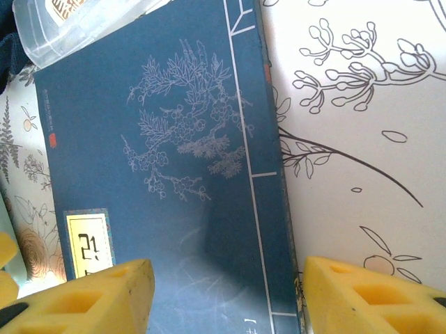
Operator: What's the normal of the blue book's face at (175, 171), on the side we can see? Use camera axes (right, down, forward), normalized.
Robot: [-0.46, 0.09, -0.88]
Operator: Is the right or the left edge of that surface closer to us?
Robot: The right edge
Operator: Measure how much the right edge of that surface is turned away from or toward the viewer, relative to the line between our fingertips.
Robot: 27° toward the viewer
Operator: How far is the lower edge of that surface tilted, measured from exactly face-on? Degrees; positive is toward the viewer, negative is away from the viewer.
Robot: -8
